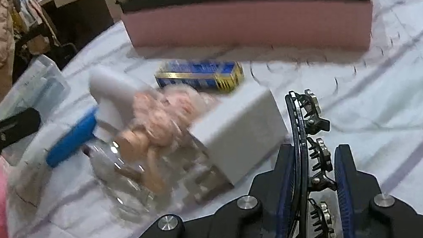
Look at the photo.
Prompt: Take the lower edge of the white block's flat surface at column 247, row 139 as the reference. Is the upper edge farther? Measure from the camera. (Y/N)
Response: N

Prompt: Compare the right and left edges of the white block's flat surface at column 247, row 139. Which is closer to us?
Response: Left

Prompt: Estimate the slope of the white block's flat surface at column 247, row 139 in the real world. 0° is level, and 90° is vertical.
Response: 74°

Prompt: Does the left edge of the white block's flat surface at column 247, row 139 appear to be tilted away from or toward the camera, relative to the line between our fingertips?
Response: Toward

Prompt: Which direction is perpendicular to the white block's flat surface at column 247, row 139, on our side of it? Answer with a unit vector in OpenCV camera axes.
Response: x=0.46, y=0.24, z=-0.85

